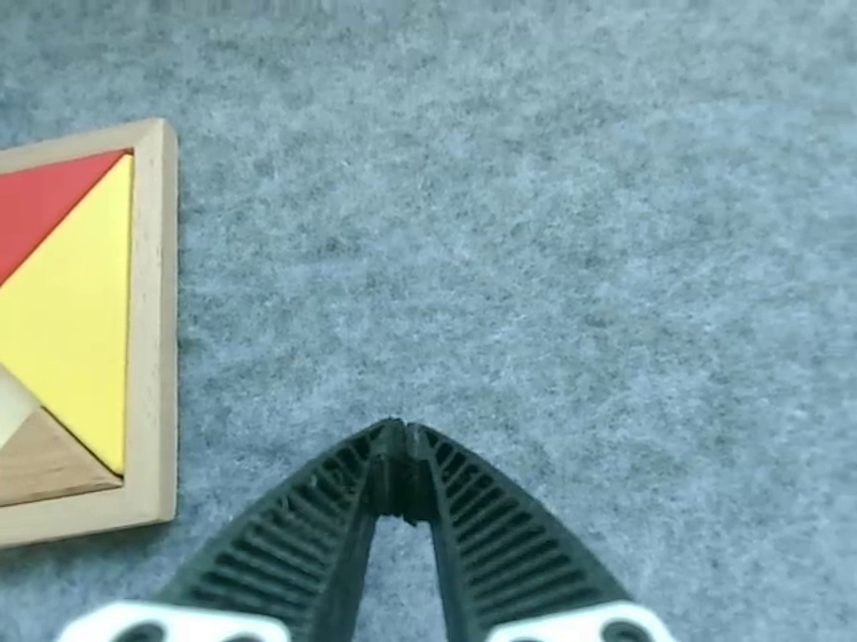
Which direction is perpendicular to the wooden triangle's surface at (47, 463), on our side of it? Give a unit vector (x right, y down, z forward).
x=-0.15, y=-0.28, z=-0.95
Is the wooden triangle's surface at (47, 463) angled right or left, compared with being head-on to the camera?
Left.
